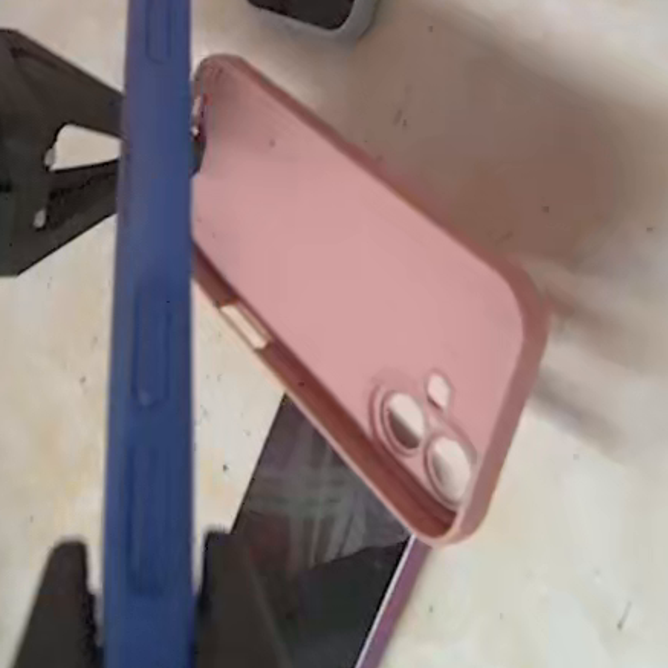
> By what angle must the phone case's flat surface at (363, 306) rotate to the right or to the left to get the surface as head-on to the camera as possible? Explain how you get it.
Normal (right, down, forward): [-0.75, 0.13, -0.65]
Result: turn it 48 degrees right
